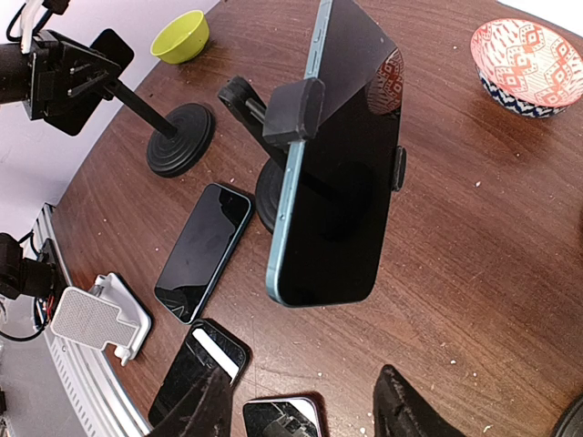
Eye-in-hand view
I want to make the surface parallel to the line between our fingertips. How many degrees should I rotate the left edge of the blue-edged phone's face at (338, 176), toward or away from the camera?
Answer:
turn it away from the camera by 44 degrees
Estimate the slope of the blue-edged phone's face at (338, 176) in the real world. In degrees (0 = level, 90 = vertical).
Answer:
70 degrees
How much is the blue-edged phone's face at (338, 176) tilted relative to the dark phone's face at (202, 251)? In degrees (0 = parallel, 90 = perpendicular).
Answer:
70 degrees
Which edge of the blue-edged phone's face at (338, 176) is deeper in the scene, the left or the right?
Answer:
the right edge
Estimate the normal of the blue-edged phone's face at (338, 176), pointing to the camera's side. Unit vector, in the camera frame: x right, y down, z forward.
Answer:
(0.68, 0.11, -0.72)
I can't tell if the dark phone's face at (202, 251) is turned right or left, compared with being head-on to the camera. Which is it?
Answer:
left
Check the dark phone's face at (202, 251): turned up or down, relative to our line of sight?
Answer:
up
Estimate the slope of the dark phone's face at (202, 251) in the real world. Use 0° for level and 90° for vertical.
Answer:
1 degree
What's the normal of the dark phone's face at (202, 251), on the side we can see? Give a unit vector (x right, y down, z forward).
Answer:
(-0.38, -0.31, -0.87)
